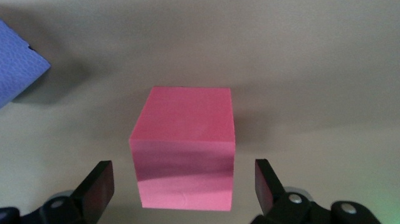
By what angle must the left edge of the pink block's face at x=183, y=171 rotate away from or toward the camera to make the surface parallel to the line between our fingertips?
Turn it toward the camera by 5 degrees.
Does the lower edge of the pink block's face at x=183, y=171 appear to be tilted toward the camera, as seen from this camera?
No.
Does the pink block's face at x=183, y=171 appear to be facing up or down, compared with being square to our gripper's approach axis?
Down.
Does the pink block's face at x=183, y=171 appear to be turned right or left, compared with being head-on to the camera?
Left.
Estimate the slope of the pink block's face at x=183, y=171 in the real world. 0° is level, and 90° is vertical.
1 degree.
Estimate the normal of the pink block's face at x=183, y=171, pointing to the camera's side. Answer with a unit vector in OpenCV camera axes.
x=-0.07, y=0.57, z=-0.82
